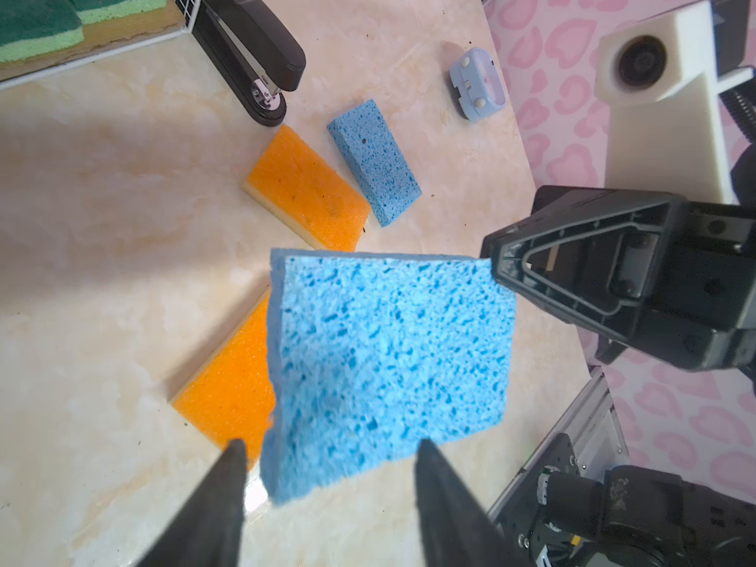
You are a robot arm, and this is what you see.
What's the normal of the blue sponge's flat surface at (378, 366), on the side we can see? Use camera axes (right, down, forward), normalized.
(0.59, 0.08, -0.80)
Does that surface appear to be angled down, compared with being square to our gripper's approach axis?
No
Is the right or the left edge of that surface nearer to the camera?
The left edge
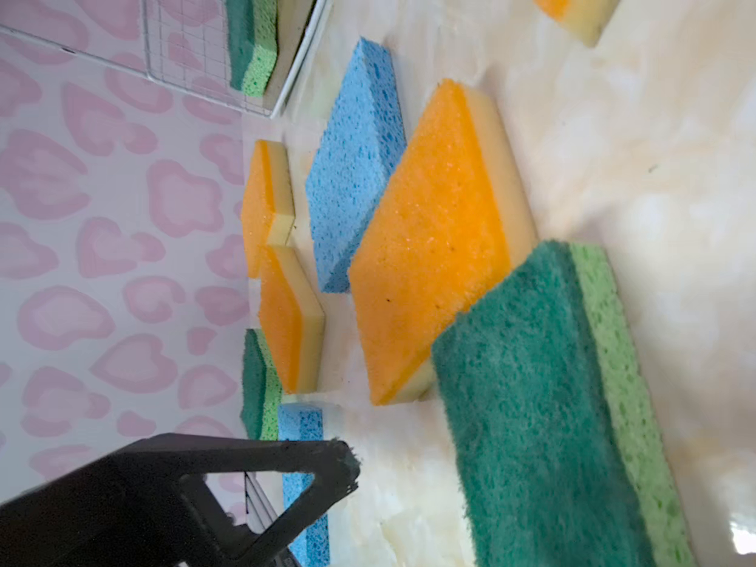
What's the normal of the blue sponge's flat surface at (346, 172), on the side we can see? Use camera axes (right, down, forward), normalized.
(-0.94, -0.04, -0.34)
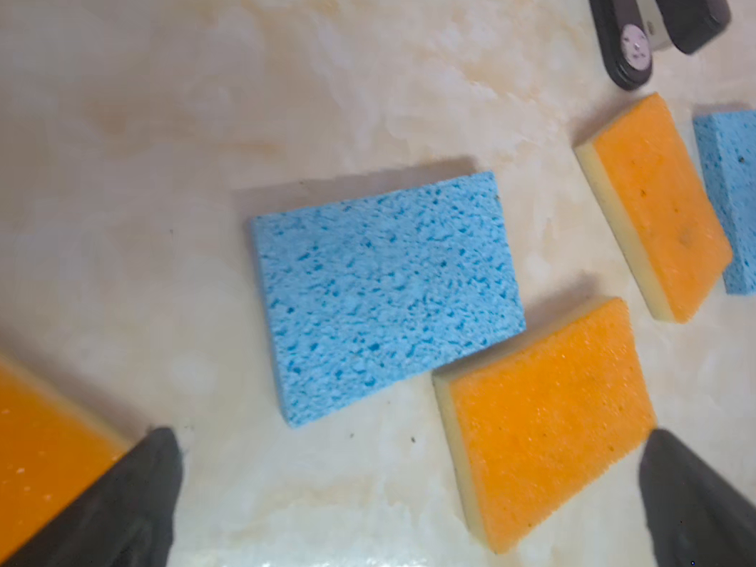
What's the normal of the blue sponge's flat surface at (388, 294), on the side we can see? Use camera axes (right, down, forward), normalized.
(0.41, 0.03, -0.91)
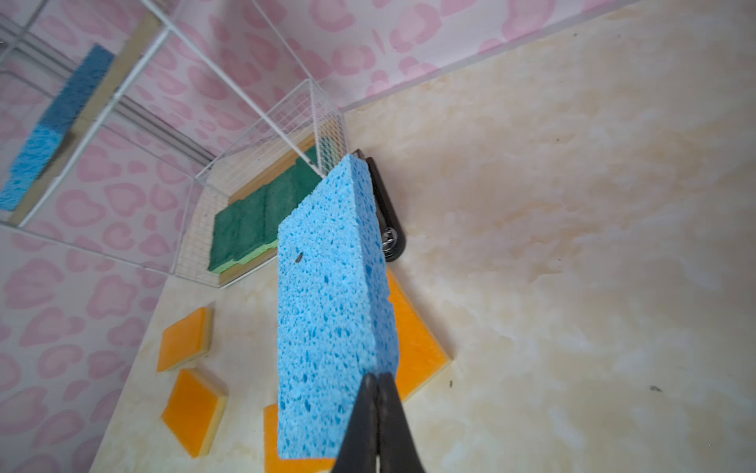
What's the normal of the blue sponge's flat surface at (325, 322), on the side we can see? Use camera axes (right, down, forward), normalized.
(-0.70, -0.23, -0.68)
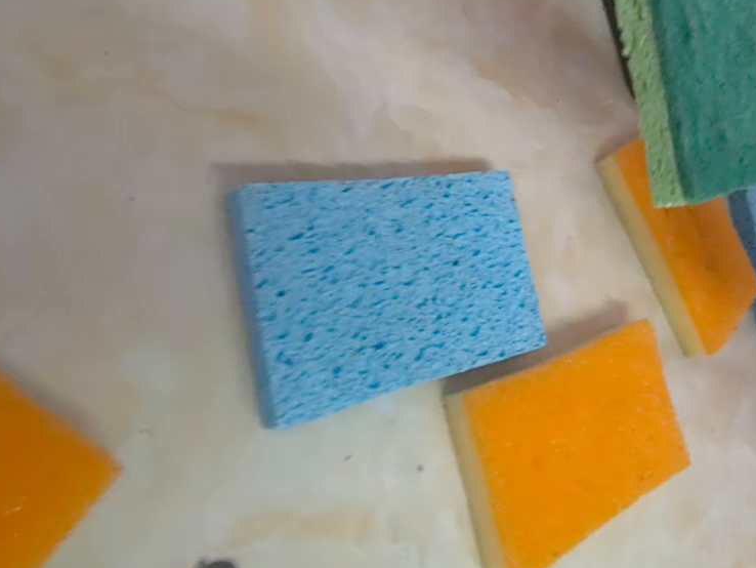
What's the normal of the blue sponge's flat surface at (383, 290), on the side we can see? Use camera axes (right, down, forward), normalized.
(0.47, -0.18, -0.87)
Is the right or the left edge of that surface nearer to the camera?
The left edge
